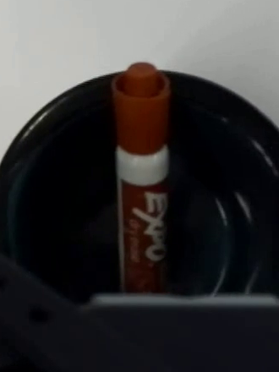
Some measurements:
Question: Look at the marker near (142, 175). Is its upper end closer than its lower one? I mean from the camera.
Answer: Yes

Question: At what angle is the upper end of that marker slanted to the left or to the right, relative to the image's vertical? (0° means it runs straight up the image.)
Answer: 0 deg

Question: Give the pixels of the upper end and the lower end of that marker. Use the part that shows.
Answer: (143, 62) and (142, 293)

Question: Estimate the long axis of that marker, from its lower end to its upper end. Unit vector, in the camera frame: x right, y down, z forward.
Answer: [0.01, -0.78, -0.62]

